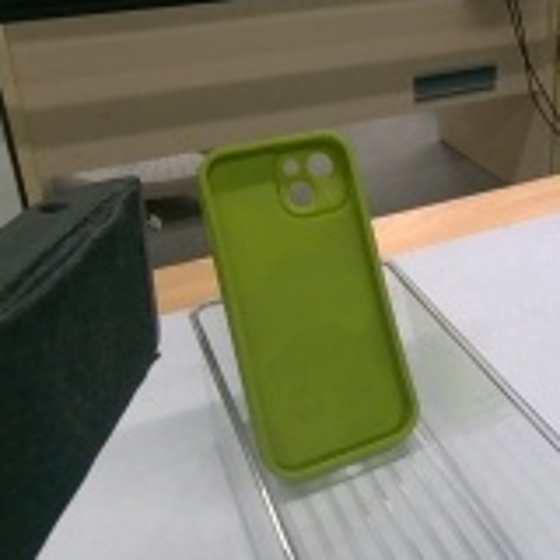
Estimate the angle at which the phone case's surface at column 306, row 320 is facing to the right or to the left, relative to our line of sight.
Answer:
11° to the right
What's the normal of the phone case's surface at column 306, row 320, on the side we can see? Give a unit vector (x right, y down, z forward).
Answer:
[0.16, -0.07, -0.98]
